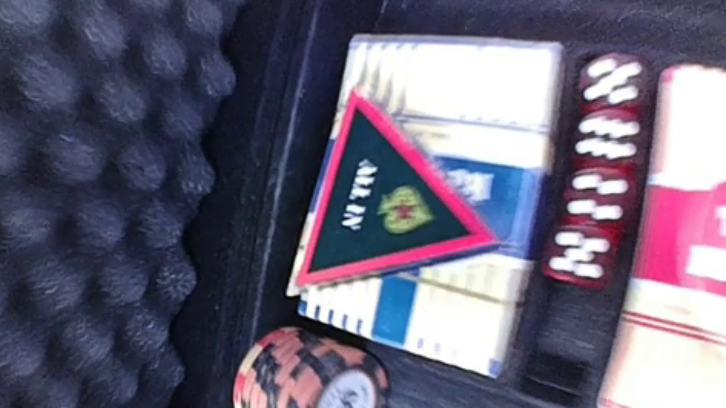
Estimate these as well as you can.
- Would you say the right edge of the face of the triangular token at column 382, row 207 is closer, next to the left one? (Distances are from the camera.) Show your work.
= Normal (right, down, forward): x=-0.49, y=-0.13, z=-0.86
Result: yes
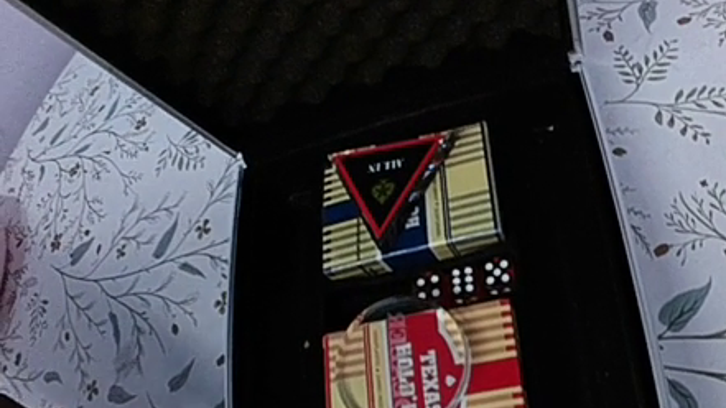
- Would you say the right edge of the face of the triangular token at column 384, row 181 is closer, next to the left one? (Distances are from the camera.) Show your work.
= Normal (right, down, forward): x=-0.43, y=-0.46, z=-0.78
Result: yes
